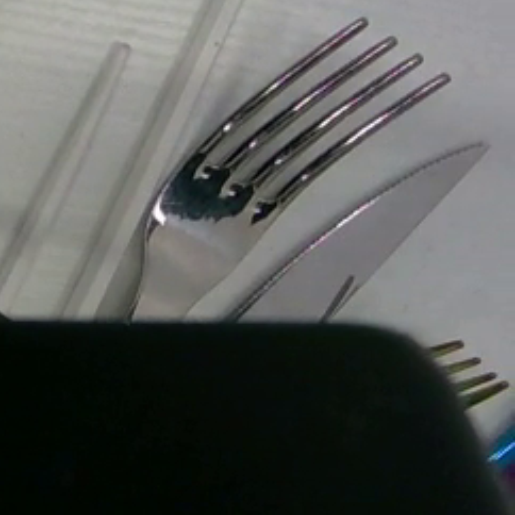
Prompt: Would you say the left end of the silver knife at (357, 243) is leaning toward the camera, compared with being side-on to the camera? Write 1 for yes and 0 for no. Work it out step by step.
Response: Ends: left (243, 335); right (482, 142)
Axis, right to left (right, down, forward): x=-0.74, y=0.67, z=-0.10
Result: 1

